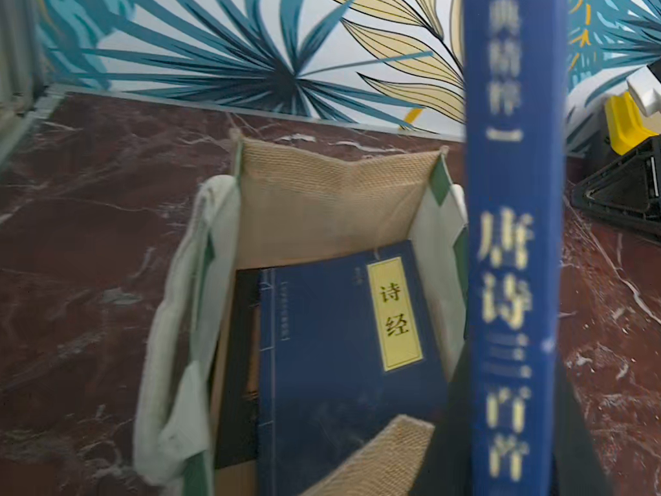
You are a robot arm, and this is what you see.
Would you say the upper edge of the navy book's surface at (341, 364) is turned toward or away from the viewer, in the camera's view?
Away from the viewer.
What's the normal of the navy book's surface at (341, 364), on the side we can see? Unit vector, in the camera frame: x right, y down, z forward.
(-0.02, -0.58, -0.82)
